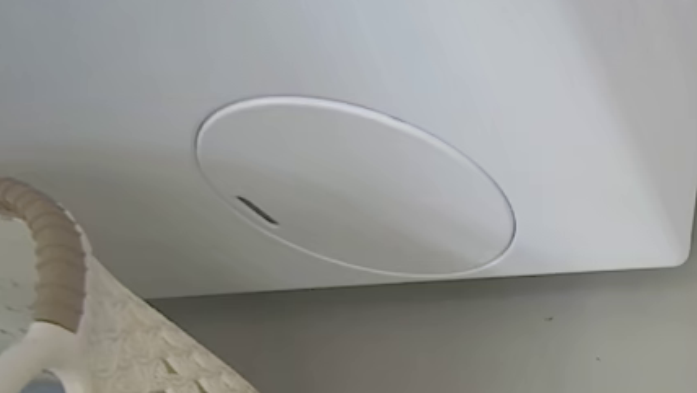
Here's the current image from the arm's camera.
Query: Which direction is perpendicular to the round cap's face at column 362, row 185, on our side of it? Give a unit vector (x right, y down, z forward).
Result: (-0.27, 0.83, -0.49)
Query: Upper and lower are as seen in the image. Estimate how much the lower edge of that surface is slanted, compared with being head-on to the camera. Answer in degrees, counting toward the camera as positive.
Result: -58
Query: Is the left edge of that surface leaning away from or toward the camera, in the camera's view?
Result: away
